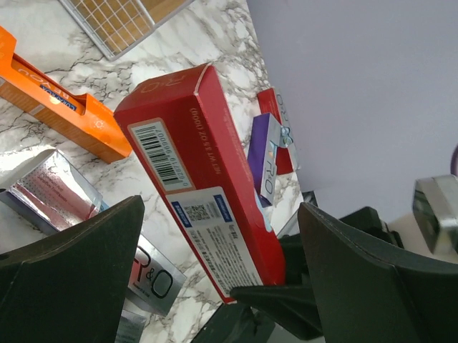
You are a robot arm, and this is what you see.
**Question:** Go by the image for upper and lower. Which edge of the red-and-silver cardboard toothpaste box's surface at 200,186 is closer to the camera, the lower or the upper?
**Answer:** The upper edge.

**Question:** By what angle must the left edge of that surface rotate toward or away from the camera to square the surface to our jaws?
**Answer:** Turn it toward the camera by 7°.

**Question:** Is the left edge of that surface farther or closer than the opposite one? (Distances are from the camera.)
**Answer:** Farther.

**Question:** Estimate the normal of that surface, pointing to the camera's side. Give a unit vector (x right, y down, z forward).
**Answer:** x=-0.12, y=0.61, z=-0.78

